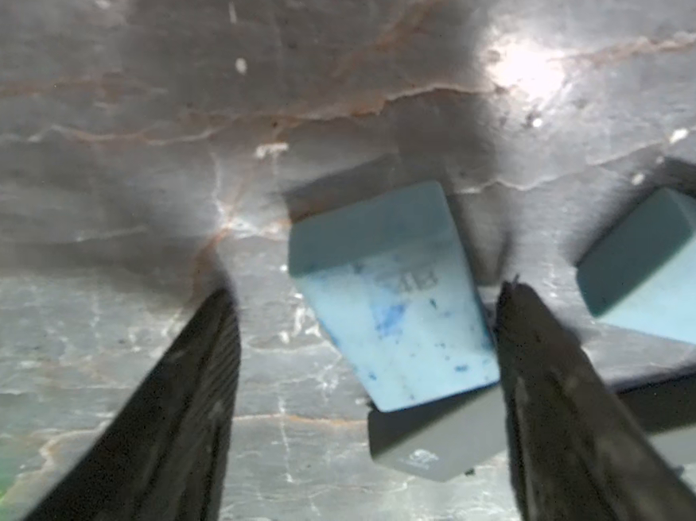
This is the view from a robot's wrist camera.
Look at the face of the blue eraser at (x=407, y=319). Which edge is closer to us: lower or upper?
upper
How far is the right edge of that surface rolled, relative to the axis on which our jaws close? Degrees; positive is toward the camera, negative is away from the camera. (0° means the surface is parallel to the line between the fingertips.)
-6
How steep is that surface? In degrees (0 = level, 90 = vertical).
4 degrees
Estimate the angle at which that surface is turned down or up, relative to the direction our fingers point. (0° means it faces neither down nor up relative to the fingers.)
3 degrees down
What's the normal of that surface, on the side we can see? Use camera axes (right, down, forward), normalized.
x=0.08, y=0.78, z=-0.62
